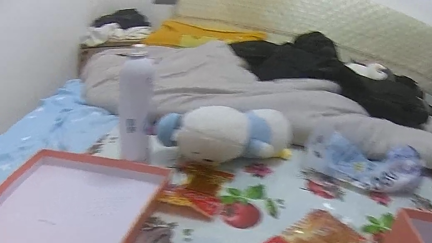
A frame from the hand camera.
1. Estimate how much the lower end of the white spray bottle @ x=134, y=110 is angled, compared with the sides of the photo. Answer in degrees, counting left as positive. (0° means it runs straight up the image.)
4
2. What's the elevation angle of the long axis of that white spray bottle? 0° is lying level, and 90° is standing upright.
89°.
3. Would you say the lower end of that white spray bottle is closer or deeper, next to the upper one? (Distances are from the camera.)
Deeper.
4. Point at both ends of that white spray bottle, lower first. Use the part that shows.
x=133, y=164 and x=140, y=56
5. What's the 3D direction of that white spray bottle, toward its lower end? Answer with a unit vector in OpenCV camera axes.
(-0.13, 0.93, 0.35)
